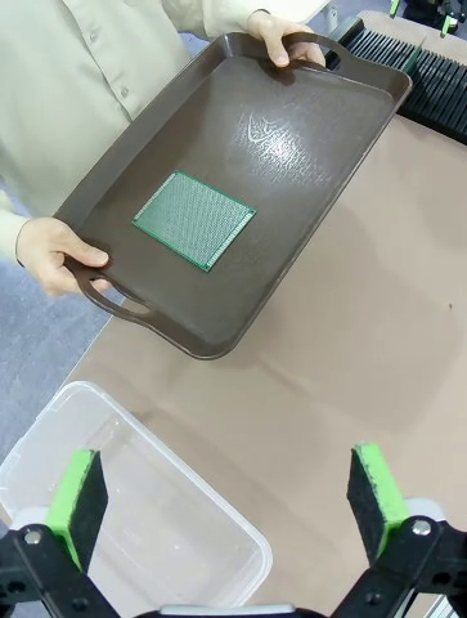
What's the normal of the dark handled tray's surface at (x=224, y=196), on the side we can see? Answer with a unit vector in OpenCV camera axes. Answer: (-0.26, -0.34, -0.91)
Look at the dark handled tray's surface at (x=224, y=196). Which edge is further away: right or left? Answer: The left edge.
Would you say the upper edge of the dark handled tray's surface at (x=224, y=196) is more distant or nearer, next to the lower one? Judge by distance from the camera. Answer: More distant.
